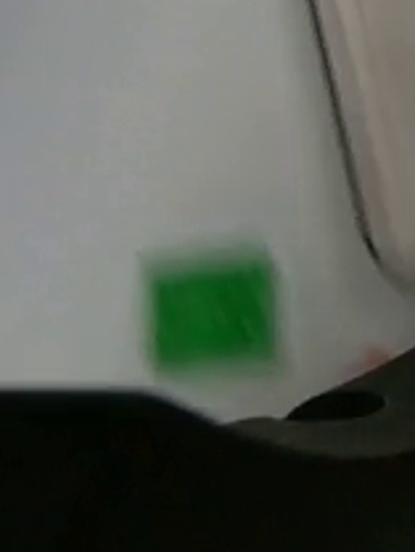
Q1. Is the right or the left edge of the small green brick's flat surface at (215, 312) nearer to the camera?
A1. right

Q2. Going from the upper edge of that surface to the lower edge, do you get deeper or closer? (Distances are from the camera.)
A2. closer

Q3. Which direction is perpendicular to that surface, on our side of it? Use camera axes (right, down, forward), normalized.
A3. [-0.29, -0.21, -0.93]

